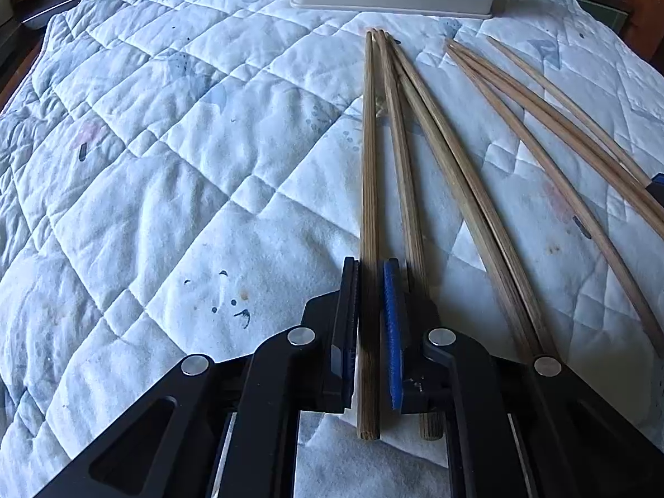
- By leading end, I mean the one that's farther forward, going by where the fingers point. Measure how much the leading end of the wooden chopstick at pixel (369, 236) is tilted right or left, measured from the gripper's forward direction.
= 0°
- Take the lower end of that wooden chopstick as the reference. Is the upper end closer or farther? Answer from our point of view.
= farther
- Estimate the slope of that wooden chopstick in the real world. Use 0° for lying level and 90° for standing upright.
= 1°
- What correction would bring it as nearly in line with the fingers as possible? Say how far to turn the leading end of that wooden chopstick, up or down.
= turn it 36° down
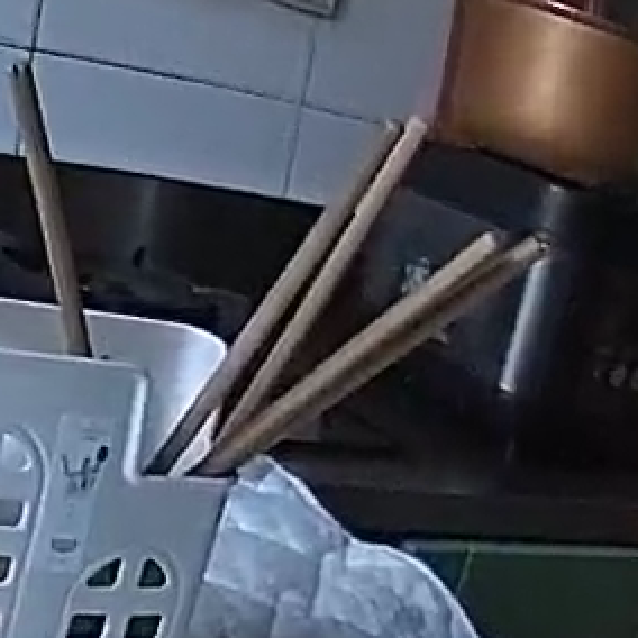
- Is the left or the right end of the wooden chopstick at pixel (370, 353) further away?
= left
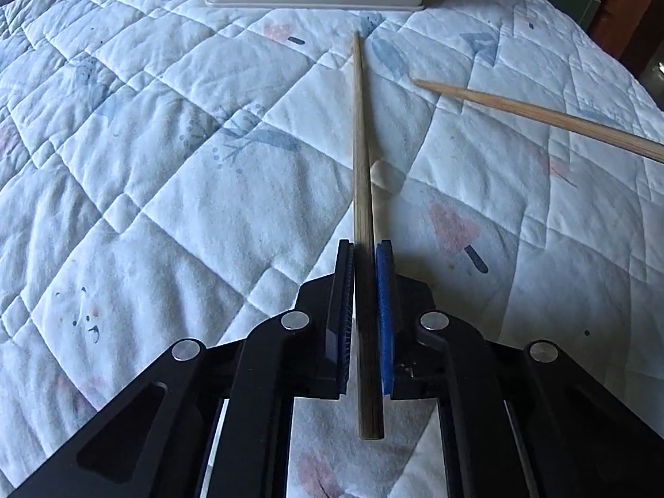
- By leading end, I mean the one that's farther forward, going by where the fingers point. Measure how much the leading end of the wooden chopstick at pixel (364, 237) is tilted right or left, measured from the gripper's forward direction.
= 2° left
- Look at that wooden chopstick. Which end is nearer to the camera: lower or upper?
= lower
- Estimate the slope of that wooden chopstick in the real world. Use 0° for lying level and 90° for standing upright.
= 5°
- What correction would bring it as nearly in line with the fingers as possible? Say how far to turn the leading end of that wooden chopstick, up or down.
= turn it 30° down
